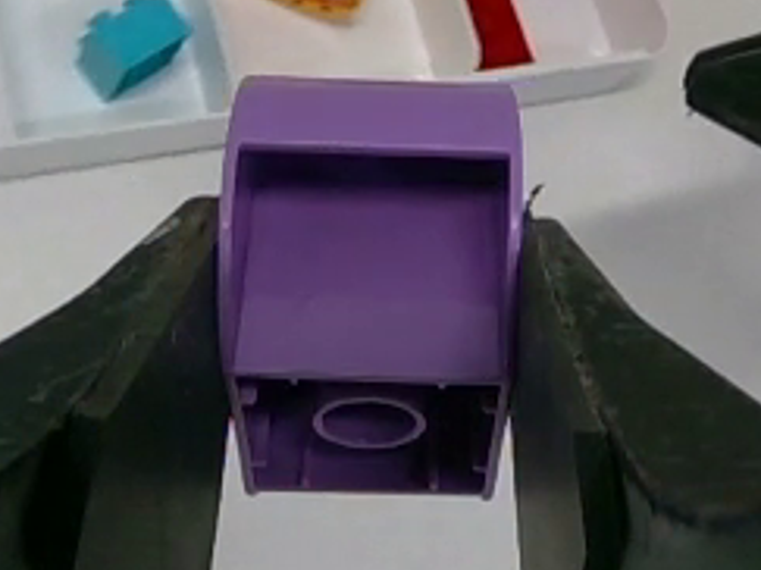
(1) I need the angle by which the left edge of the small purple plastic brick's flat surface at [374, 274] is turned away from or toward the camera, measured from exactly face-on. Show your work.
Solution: Normal (right, down, forward): (-0.01, -0.15, -0.99)
Result: away by 1 degree
